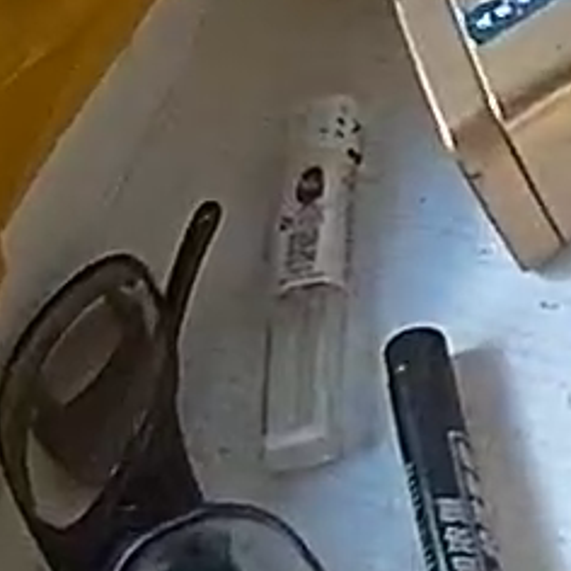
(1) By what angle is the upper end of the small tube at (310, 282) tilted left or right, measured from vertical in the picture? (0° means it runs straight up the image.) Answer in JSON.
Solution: {"direction": "right", "degrees": 4}
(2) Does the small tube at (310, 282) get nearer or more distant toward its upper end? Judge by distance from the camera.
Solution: More distant.
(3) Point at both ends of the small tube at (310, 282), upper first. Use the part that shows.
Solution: (328, 93) and (304, 471)
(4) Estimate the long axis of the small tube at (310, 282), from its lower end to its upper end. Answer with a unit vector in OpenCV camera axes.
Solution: [0.06, -0.93, 0.36]
